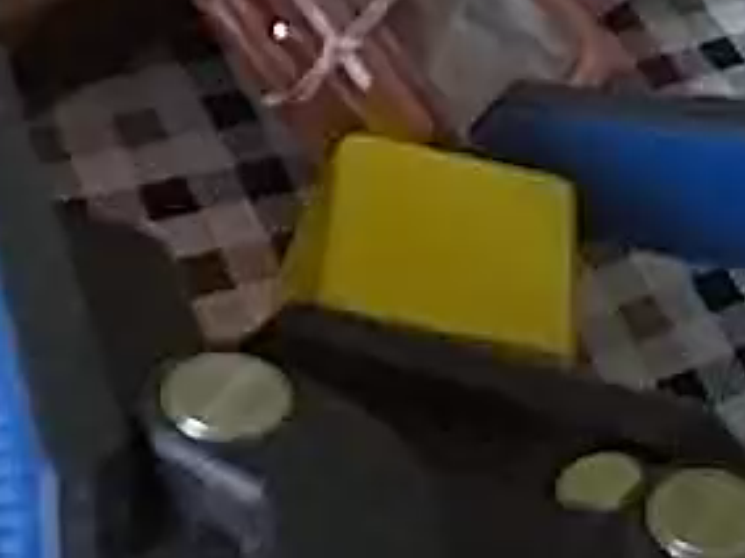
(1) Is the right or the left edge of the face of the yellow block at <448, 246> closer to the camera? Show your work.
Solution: Normal (right, down, forward): x=0.30, y=-0.51, z=-0.81
Result: Left
